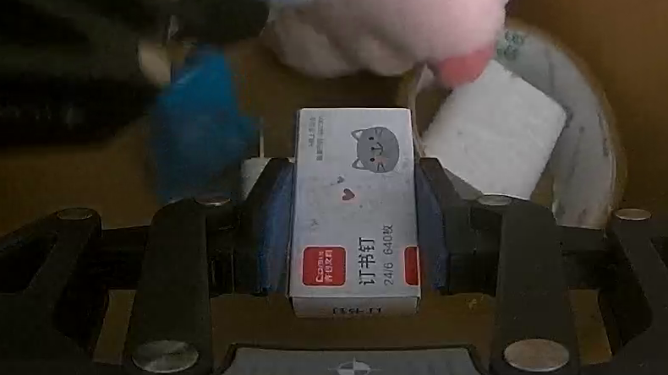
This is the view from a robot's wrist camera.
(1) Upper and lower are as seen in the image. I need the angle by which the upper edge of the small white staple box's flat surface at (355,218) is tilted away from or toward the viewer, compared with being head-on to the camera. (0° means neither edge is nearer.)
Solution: away by 31°
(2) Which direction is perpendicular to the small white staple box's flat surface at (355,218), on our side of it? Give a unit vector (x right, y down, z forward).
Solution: [-0.01, -0.56, -0.83]
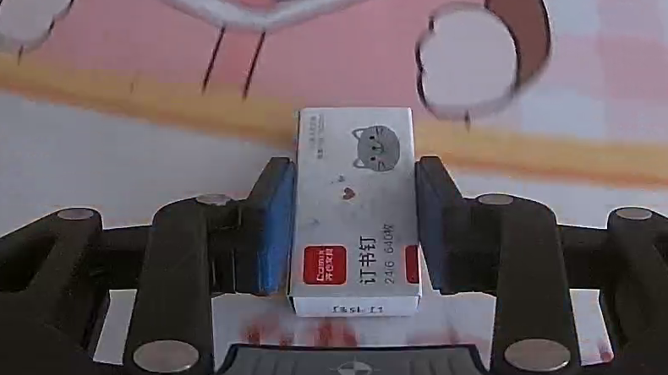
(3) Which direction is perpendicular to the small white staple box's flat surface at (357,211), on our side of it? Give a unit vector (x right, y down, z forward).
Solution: [-0.01, -0.45, -0.90]
